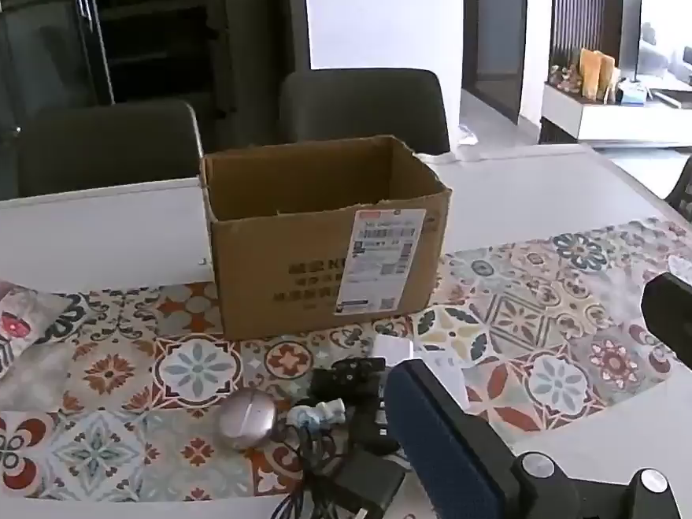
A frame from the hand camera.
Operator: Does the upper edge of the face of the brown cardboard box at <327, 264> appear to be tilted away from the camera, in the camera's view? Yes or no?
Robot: no
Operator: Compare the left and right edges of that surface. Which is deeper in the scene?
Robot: the right edge
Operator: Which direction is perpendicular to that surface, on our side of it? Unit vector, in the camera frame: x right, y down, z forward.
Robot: (0.28, 0.60, -0.75)
